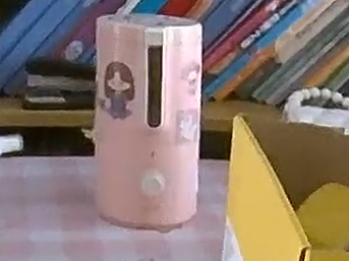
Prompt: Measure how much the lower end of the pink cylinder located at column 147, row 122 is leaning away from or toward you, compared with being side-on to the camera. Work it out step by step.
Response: Ends: lower column 142, row 229; upper column 149, row 15
Axis, upper to lower (right, down, forward): (-0.06, 0.97, 0.23)
Result: Away by 13 degrees

